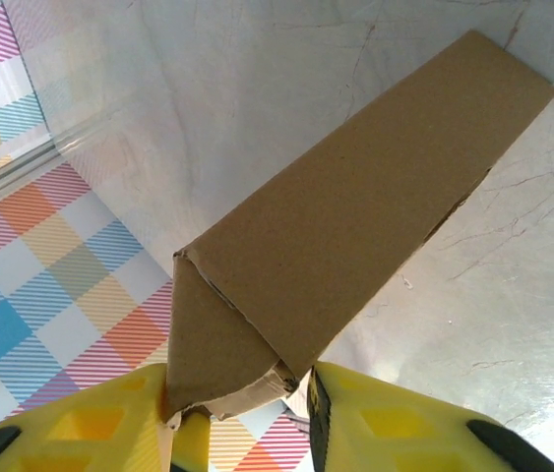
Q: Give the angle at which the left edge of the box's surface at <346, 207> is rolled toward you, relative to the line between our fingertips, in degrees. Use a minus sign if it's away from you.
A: 4
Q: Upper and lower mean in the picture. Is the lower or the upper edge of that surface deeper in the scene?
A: the upper edge
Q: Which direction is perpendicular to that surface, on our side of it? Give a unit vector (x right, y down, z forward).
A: (0.15, -0.46, -0.87)
